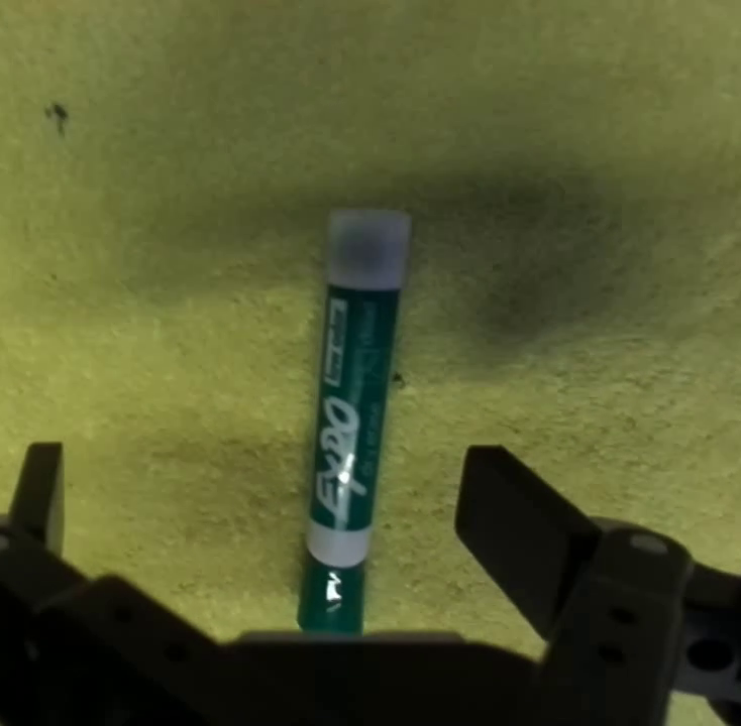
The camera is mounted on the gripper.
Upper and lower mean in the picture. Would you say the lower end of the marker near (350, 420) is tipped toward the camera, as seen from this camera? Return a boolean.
false
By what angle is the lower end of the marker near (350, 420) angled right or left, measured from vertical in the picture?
6 degrees left
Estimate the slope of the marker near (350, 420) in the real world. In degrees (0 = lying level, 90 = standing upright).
1 degree
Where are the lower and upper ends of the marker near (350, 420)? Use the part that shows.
(328, 634) and (371, 210)
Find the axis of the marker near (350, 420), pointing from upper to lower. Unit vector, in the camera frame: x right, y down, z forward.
x=-0.10, y=0.95, z=0.30
